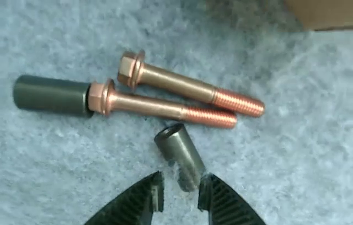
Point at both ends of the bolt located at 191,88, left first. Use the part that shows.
119,65 and 263,111
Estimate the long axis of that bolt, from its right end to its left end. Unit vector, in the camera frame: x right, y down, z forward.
x=-0.95, y=-0.28, z=-0.13
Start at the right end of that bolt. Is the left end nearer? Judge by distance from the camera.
Yes.
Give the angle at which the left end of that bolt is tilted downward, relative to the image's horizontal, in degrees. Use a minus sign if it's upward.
-17
